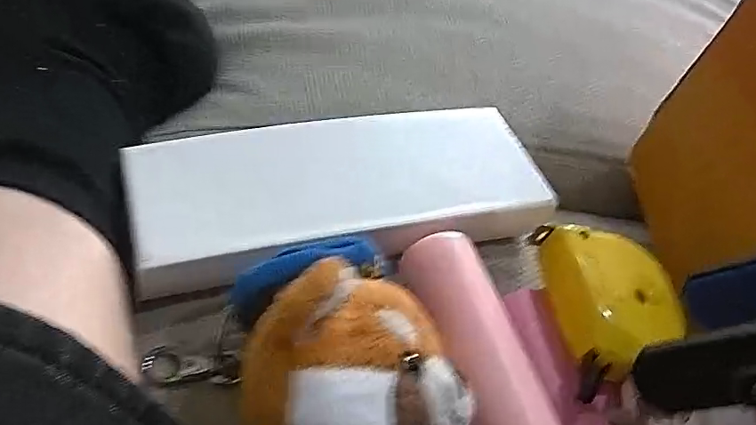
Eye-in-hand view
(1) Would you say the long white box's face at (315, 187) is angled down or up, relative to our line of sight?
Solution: up
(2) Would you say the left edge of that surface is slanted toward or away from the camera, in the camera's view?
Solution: toward
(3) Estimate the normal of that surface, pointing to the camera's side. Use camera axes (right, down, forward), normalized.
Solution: x=0.21, y=-0.64, z=-0.74
